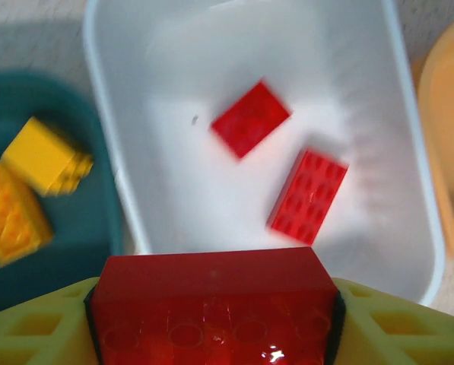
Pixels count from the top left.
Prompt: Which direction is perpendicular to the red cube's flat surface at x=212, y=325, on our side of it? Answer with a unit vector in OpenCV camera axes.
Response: (0.09, 0.20, -0.98)

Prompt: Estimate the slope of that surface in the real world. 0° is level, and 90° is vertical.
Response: 10 degrees

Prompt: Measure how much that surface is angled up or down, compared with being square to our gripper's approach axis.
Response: 14 degrees up

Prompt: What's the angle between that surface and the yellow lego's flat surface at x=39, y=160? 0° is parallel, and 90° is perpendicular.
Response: 9 degrees

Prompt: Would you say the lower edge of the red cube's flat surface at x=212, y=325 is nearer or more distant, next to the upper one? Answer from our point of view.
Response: More distant

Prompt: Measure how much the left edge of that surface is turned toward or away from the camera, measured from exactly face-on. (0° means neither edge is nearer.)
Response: 3 degrees toward the camera

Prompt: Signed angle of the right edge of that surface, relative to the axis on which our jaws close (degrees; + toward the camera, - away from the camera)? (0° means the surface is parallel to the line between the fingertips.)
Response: -3

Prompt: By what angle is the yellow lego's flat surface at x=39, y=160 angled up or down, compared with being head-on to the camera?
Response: 0 degrees

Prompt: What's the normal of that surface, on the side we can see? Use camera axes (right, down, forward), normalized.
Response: (0.03, 0.06, -1.00)

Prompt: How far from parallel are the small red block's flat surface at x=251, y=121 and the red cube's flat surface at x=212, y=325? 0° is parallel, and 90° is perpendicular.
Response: 8 degrees

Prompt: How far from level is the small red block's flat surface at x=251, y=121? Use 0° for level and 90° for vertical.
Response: 3 degrees

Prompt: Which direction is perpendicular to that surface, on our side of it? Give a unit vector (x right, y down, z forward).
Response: (0.02, 0.08, -1.00)

